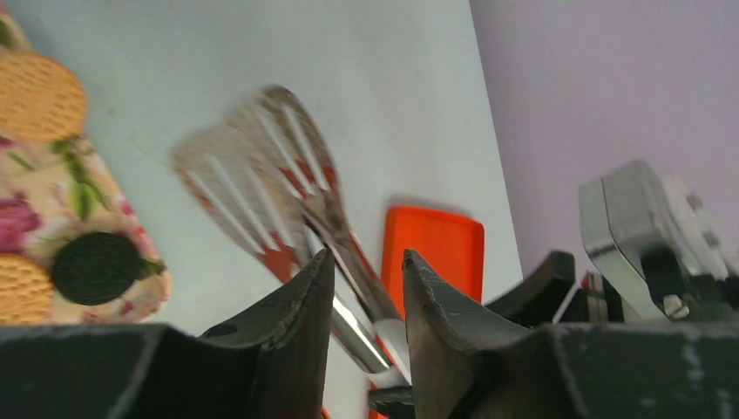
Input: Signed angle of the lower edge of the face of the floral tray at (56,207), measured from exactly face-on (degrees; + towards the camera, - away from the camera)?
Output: 1
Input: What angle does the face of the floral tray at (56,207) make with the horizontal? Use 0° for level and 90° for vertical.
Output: 1 deg
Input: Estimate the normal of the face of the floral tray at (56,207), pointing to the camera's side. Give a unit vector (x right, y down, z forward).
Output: [0.70, -0.01, -0.71]
